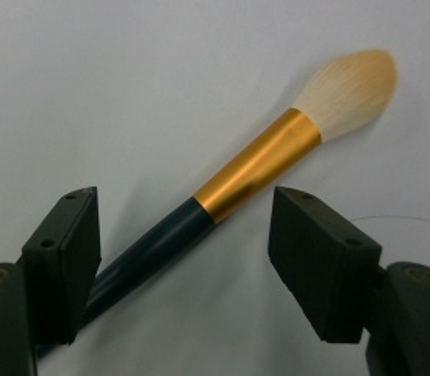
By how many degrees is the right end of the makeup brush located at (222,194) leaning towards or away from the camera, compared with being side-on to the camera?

5° away

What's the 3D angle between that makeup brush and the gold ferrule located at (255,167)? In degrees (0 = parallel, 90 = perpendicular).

2°

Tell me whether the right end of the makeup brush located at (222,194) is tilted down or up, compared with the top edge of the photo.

up

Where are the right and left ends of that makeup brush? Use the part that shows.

(391,57) and (76,313)

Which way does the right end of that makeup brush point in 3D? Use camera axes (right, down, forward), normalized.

(0.77, -0.63, 0.06)

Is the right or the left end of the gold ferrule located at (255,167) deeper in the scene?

right

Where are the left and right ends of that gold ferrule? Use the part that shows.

(206,211) and (310,119)

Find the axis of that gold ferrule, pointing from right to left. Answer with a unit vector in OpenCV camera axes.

(-0.75, 0.66, -0.09)

